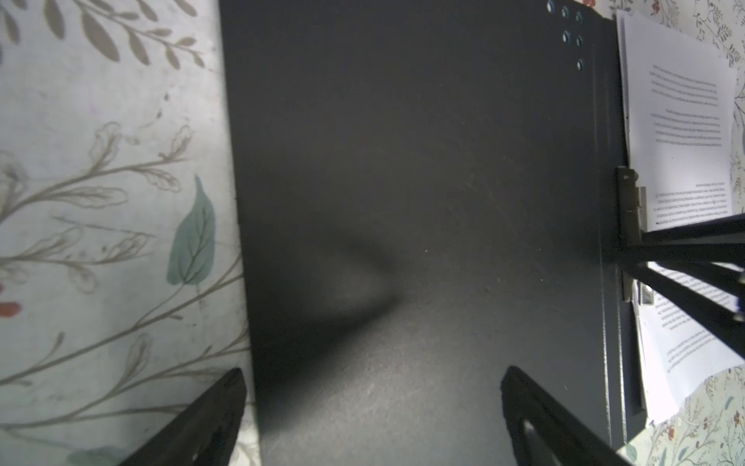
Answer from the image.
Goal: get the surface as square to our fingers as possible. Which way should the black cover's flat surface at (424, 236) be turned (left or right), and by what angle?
turn it 25° left
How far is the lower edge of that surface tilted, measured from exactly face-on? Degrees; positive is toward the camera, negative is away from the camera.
-1
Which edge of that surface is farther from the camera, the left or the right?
right
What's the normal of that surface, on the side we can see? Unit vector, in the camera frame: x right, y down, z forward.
(0.40, 0.00, -0.92)
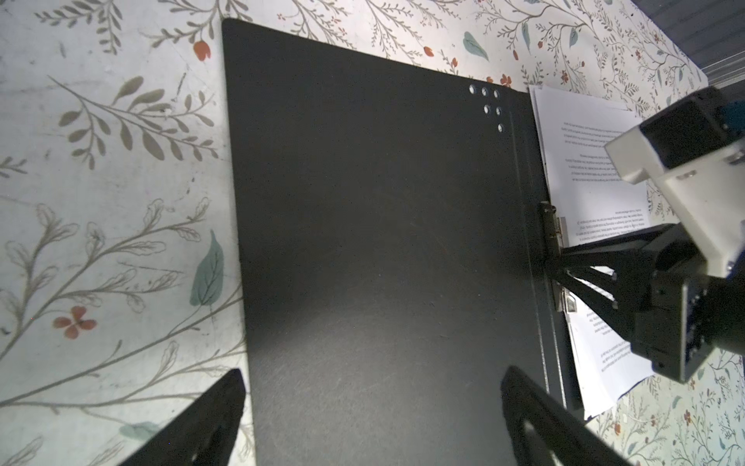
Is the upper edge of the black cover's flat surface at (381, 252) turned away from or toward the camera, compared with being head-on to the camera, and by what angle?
3° away
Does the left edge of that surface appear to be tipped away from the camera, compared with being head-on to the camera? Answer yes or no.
no
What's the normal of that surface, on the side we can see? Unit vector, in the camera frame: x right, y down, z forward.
(0.42, -0.10, -0.90)
